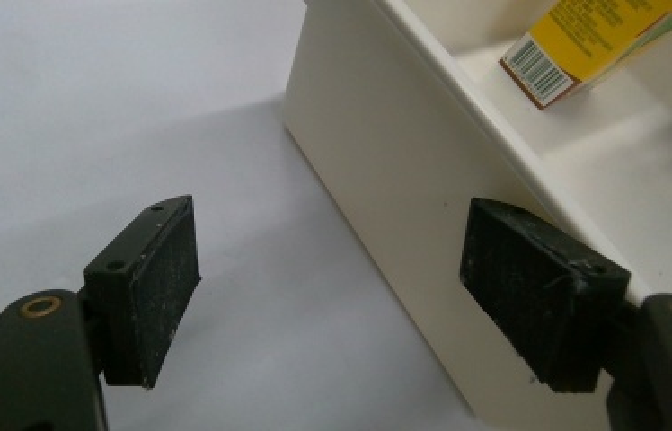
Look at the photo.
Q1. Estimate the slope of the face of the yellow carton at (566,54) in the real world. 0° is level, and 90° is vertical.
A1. 82°.

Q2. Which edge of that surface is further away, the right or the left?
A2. Left.

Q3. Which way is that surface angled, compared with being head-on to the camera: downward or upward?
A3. Down.

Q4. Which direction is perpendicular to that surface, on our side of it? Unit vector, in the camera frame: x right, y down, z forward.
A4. [-0.67, 0.42, -0.62]

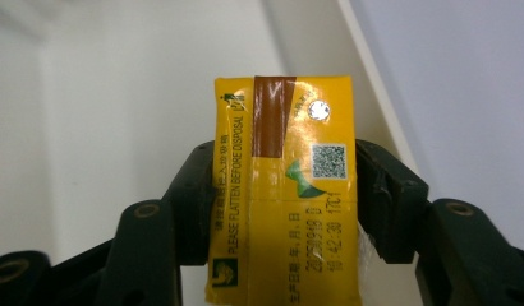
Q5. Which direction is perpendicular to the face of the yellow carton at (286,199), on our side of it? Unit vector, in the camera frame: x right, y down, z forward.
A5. [-0.07, -0.21, -0.97]

